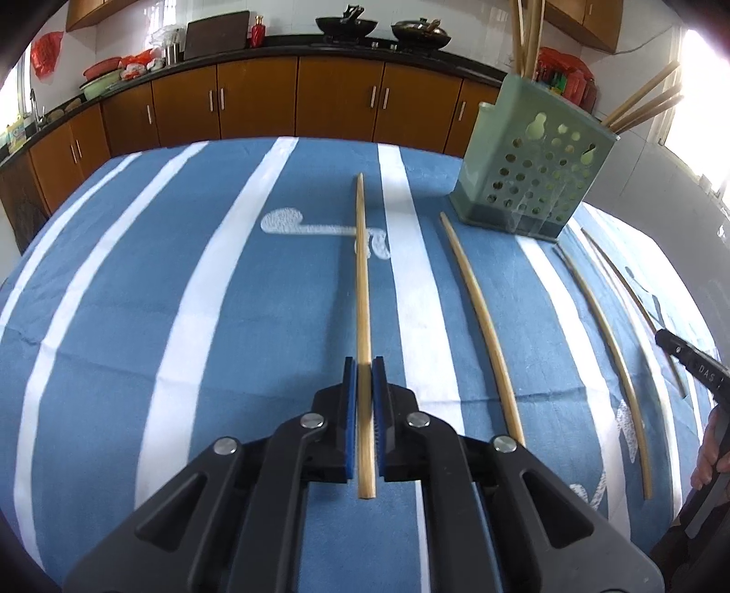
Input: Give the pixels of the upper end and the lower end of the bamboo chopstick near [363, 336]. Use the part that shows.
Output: [359, 173] and [367, 498]
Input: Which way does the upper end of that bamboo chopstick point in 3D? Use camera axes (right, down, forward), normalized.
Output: [-0.02, -0.74, 0.67]
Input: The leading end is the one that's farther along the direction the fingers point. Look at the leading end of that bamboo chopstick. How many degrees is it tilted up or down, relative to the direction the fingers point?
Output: 33 deg up.
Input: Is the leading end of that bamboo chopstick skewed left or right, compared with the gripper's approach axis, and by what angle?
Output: 1 deg left.
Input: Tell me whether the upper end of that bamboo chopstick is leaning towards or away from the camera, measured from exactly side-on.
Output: Away.
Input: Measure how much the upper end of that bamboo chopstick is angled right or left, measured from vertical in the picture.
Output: 1 deg left.
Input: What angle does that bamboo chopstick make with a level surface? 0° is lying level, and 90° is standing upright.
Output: 3 deg.
